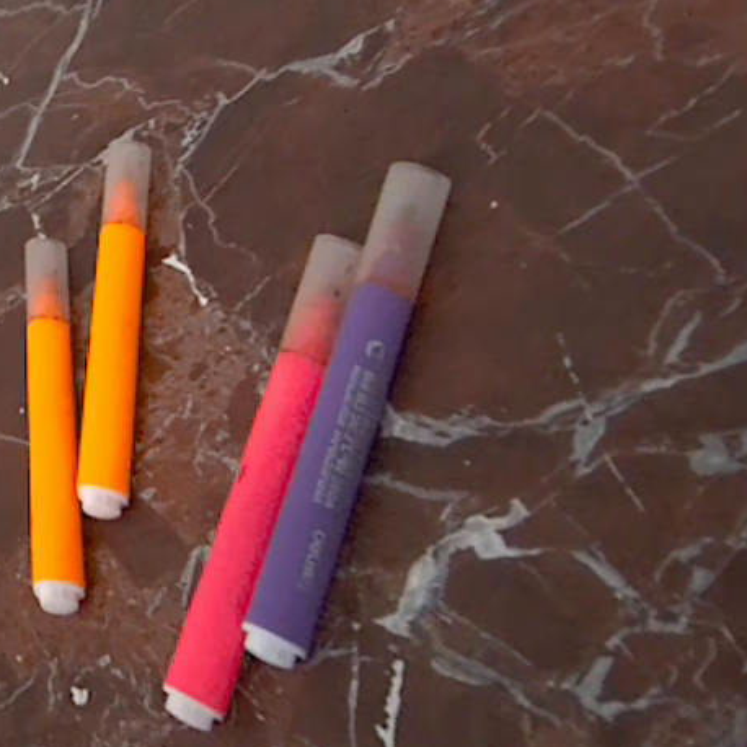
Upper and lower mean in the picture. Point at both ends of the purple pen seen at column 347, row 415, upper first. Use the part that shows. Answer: column 424, row 166 and column 269, row 665
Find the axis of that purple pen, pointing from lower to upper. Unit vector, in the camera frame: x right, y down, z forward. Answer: x=0.30, y=-0.91, z=0.28
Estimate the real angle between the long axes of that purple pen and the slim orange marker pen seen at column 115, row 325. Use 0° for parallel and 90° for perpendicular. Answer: 19°
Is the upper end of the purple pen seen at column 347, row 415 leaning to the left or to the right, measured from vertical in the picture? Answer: Right
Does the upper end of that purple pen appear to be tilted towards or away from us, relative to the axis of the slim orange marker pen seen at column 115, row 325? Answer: Towards
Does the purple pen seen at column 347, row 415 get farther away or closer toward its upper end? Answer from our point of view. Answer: Farther away
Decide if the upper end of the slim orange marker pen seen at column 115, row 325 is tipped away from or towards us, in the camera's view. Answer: Away
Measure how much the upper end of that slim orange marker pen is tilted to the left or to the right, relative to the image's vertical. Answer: 5° right
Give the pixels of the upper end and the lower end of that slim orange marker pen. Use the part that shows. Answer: column 131, row 137 and column 98, row 518
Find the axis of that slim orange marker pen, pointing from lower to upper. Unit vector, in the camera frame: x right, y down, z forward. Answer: x=0.01, y=-0.89, z=0.45
